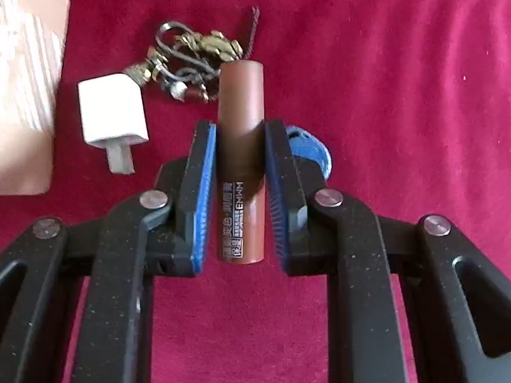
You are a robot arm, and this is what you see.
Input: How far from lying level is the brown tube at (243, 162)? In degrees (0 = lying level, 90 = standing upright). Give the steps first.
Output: Ends: lower (242, 263); upper (243, 60)
Axis, upper to lower (right, down, forward): x=0.00, y=0.99, z=0.15
Up: x=-0.01, y=0.05, z=-1.00
Result: 6°
